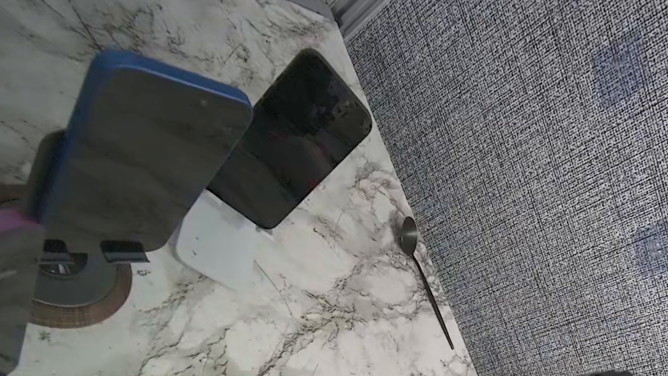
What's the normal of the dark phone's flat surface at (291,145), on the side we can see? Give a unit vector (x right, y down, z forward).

(0.03, 0.51, -0.86)

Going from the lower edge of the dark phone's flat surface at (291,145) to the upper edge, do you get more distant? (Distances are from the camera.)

no

